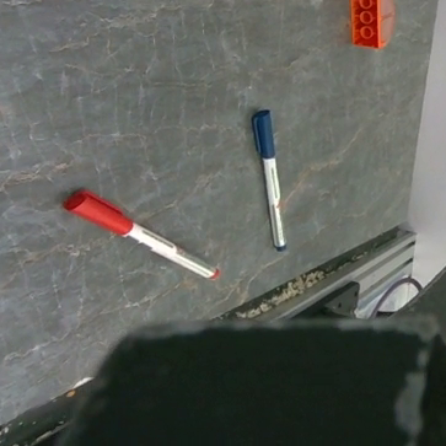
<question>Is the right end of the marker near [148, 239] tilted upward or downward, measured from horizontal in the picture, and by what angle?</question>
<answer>down by 29 degrees</answer>
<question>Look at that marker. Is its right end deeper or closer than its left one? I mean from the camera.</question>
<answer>deeper</answer>
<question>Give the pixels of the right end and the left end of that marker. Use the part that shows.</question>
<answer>[217, 277] and [70, 196]</answer>
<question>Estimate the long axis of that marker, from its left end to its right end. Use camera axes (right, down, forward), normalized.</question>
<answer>x=0.47, y=0.40, z=0.79</answer>
